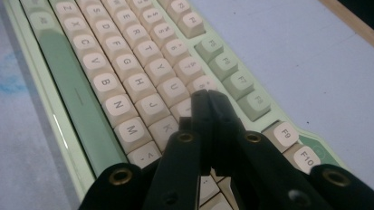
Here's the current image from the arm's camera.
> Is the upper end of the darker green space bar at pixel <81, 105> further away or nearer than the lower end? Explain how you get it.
Ends: upper <49, 31>; lower <111, 170>
Axis, lower to upper (right, down, forward): x=-0.53, y=-0.79, z=0.31
Result: Further away.
